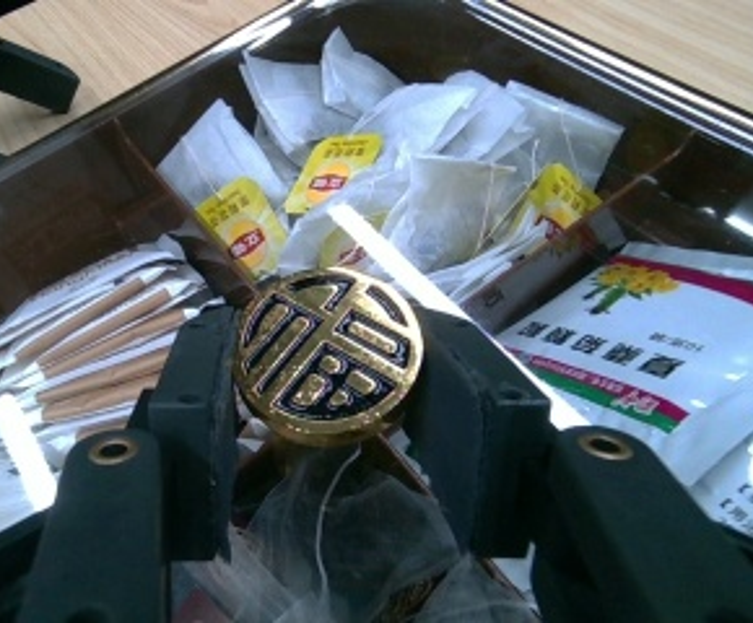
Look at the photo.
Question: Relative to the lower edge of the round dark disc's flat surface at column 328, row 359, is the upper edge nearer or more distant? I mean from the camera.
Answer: more distant

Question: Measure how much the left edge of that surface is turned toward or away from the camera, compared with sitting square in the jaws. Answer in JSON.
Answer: {"direction": "away", "degrees": 8}

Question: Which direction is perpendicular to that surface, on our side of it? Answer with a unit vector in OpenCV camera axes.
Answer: x=0.02, y=-0.55, z=-0.83

